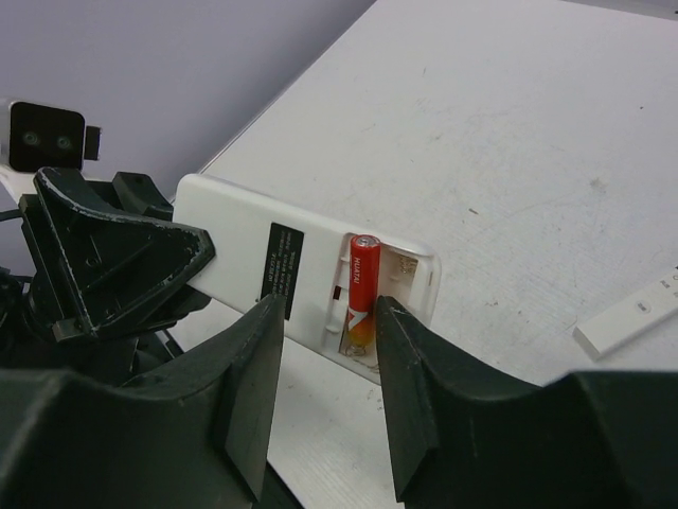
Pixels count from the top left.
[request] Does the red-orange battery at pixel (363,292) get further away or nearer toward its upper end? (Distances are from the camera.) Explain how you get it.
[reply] Ends: upper (365,235); lower (360,350)
Axis, lower to upper (right, down, forward): (0.01, -0.92, -0.39)
Result: Nearer
